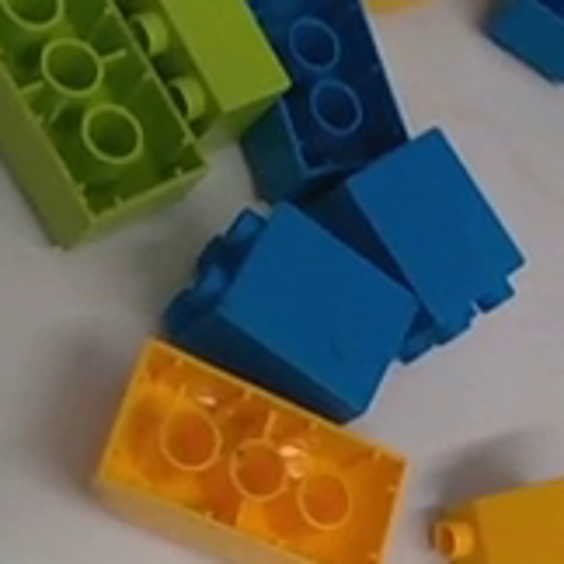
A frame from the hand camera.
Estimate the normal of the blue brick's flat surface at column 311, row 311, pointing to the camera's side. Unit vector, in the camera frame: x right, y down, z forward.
x=0.41, y=-0.31, z=-0.86
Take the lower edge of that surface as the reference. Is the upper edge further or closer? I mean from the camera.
Further
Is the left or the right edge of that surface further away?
Right
